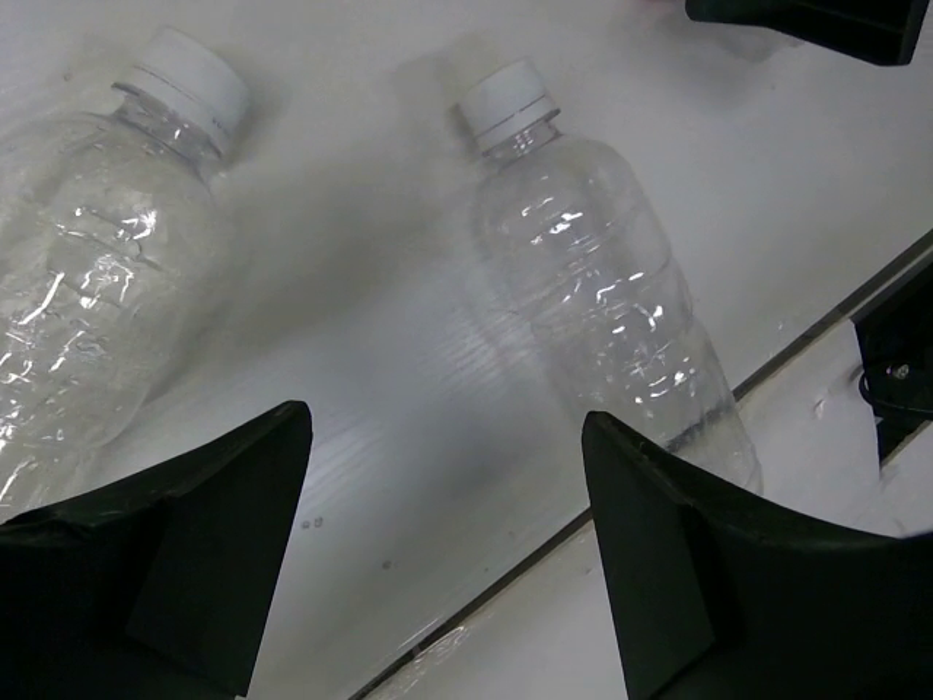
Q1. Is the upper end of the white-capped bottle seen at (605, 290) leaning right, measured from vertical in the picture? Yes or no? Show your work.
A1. Ends: upper (475, 86); lower (738, 499)
Result: no

